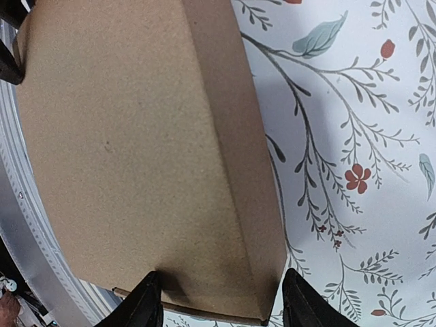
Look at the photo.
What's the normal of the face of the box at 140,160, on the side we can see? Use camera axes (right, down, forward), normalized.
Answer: [-0.37, 0.27, -0.89]
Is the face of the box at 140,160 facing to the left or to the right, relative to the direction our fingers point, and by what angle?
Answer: 22° to the left.
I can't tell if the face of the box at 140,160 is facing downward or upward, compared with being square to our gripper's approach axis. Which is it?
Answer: Upward.
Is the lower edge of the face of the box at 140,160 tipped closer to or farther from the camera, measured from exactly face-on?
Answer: Farther from the camera.
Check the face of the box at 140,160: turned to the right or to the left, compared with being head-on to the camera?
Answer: To the left.
